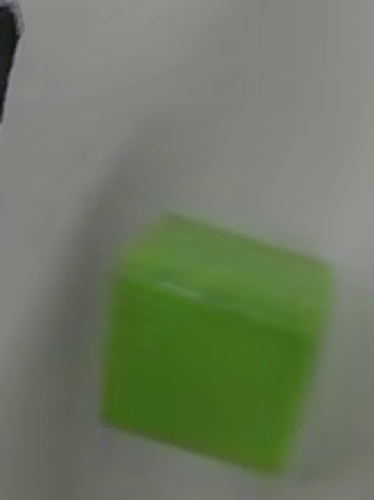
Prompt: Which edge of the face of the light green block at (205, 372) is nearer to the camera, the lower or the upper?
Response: upper

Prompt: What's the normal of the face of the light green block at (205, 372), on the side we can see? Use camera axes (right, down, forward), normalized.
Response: [-0.20, 0.52, -0.83]

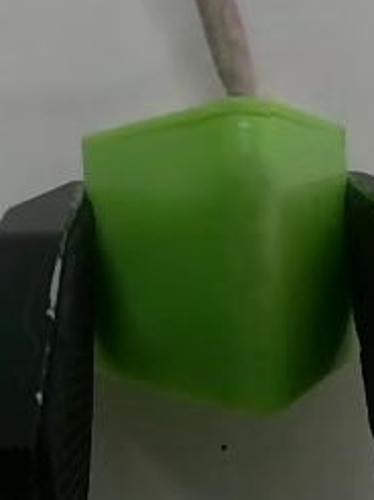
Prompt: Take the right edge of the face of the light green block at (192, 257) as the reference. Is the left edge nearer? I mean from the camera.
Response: no

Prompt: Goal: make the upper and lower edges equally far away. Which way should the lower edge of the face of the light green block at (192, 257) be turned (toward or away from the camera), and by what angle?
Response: turn it toward the camera by 5 degrees

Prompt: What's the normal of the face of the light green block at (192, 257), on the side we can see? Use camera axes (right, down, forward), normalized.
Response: [-0.52, 0.07, -0.85]

